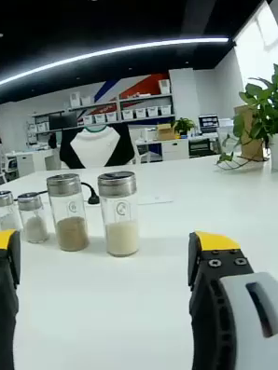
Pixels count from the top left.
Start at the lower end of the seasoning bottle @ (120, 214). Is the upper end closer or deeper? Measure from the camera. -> Closer
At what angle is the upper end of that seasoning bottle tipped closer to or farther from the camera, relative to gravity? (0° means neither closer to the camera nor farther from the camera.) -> Farther by 1°
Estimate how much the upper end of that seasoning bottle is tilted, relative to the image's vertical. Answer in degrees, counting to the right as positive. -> -6
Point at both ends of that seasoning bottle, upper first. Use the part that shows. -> (116, 171) and (125, 255)
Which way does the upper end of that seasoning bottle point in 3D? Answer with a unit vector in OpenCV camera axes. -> (-0.10, -0.97, -0.24)
